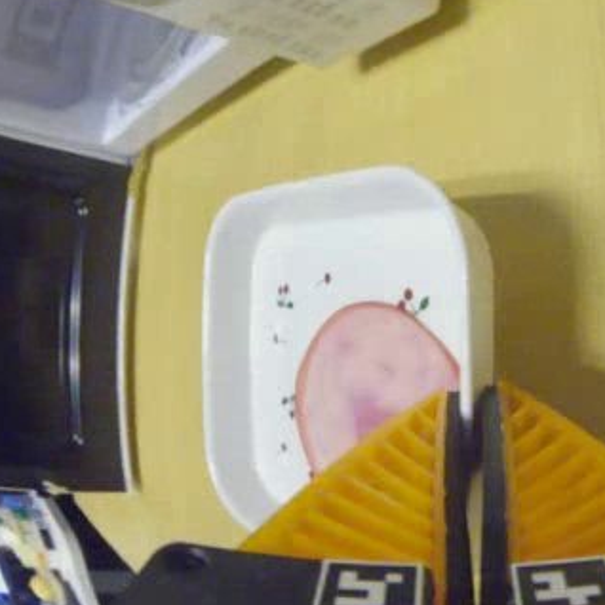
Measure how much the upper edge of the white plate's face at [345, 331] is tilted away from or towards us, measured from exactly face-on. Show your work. Normal (right, down, forward): (-0.82, -0.10, -0.57)
Result: Away by 5°.
